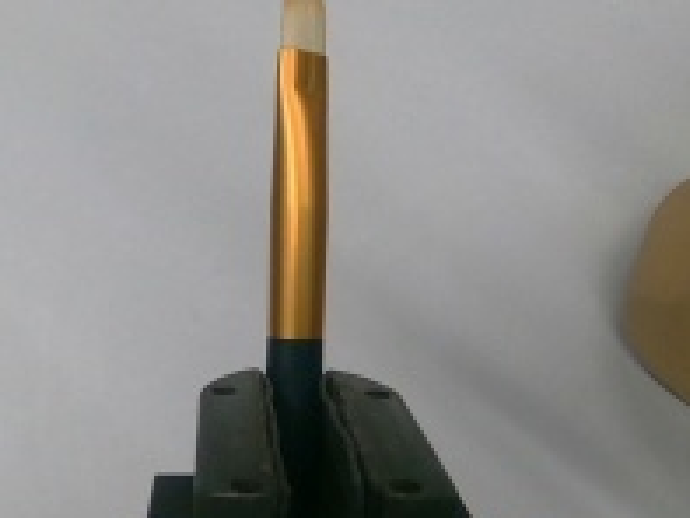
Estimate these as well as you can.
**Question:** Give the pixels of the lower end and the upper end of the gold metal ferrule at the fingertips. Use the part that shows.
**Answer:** (298, 338) and (302, 50)

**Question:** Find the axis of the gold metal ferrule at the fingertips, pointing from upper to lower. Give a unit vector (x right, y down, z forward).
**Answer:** [-0.01, 1.00, -0.05]

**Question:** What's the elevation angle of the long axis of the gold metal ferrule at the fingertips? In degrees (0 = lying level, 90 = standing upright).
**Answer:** 23 degrees

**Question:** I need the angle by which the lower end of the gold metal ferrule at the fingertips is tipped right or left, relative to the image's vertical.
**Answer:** left by 1 degree

